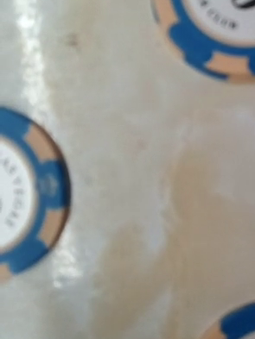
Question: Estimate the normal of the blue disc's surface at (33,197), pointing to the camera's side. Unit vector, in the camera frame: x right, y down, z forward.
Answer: [-0.23, 0.02, -0.97]

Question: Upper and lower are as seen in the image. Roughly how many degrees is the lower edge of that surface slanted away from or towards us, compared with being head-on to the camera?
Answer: away from us by 5 degrees

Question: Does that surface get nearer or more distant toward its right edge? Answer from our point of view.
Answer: nearer

